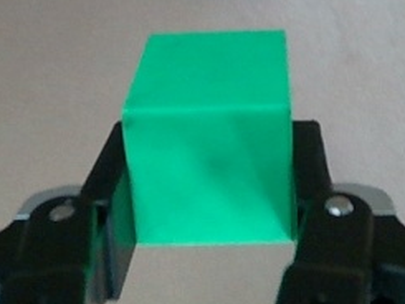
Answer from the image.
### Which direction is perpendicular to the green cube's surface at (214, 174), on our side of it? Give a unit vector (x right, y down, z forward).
[-0.10, 0.49, -0.87]

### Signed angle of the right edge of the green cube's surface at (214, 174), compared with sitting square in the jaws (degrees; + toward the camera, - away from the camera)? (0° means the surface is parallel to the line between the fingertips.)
2

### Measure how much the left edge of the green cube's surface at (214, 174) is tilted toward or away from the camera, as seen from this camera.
away from the camera by 6°

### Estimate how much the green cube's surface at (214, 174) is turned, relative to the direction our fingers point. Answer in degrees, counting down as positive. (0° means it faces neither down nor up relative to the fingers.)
3

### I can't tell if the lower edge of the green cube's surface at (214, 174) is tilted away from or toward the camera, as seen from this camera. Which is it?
away from the camera

